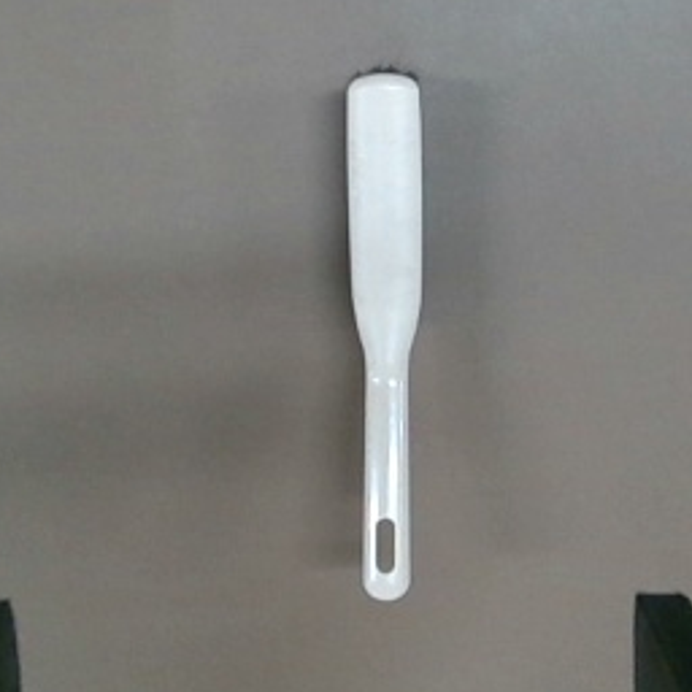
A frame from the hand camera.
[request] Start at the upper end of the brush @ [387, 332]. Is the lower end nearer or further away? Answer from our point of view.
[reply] further away
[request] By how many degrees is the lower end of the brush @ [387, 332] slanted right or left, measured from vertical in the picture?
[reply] 0°
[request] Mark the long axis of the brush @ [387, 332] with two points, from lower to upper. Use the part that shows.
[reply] [386, 601] and [387, 74]
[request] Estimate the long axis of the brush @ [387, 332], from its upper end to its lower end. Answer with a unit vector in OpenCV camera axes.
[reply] (0.01, 0.97, 0.23)
